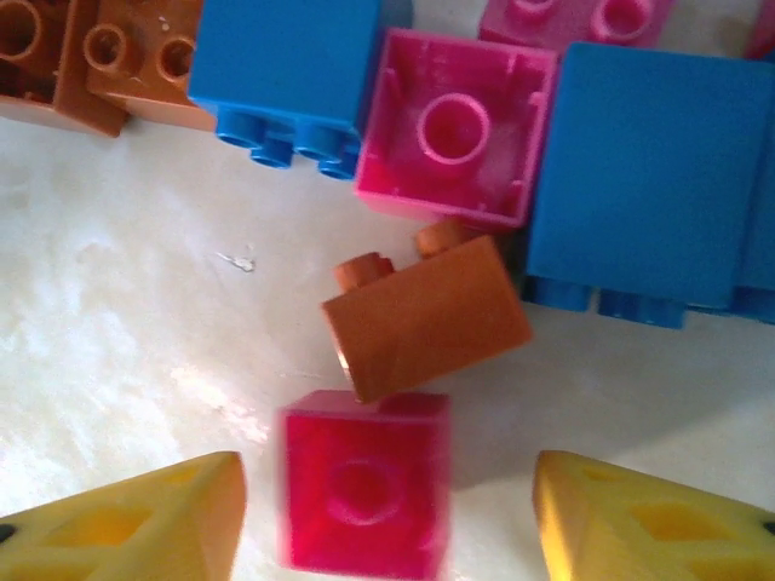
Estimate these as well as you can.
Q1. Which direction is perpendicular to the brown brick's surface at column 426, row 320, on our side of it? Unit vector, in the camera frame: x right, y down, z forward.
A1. x=-0.14, y=0.00, z=-0.99

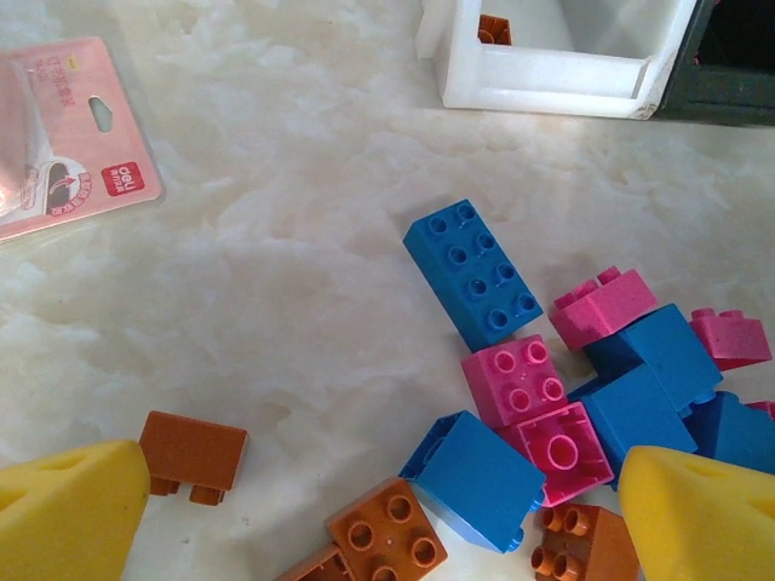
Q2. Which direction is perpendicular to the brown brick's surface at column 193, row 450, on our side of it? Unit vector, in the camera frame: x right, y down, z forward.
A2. x=0.27, y=-0.30, z=-0.92

